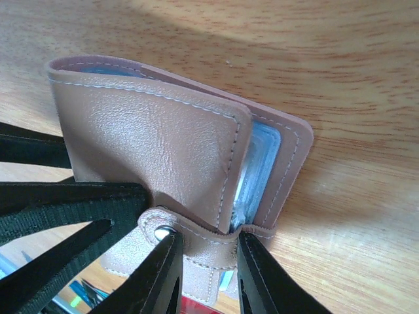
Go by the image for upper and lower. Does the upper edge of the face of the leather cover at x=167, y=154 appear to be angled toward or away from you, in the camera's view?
toward

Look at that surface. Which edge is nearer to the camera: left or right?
right

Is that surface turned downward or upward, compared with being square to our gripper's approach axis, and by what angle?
down by 3°

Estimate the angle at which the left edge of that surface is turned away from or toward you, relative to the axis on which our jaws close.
away by 19°

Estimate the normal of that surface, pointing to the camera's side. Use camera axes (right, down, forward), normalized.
x=-0.33, y=0.46, z=-0.82

